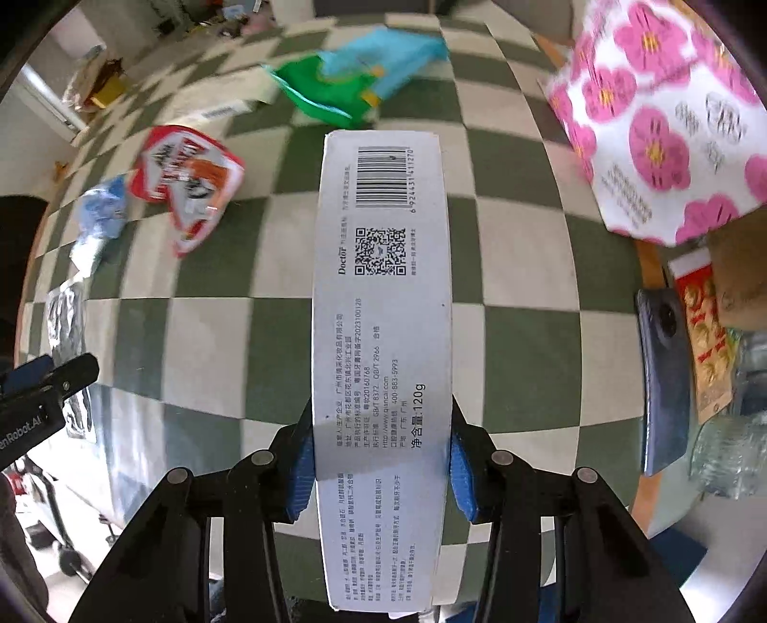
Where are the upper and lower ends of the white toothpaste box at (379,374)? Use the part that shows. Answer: (383,129) and (376,615)
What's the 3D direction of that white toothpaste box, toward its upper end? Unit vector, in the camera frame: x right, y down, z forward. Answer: (0.01, -0.99, 0.14)
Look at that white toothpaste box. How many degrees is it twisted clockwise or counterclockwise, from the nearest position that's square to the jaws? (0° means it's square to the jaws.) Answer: clockwise by 1°
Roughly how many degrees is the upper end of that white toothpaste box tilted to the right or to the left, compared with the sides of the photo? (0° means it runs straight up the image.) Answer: to the right by 1°
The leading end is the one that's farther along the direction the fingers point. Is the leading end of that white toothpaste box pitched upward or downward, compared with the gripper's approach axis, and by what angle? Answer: upward by 70°
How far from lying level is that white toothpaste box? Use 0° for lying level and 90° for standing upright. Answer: 4°
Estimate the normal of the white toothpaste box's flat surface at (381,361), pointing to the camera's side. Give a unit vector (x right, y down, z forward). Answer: (0.02, -0.13, -0.99)
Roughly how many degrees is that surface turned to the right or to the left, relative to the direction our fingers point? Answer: to the right by 1°
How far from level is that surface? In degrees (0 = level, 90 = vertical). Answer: 5°
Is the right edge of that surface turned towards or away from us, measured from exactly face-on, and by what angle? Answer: away from us by 1°
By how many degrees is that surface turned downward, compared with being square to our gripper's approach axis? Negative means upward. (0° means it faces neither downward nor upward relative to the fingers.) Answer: -19
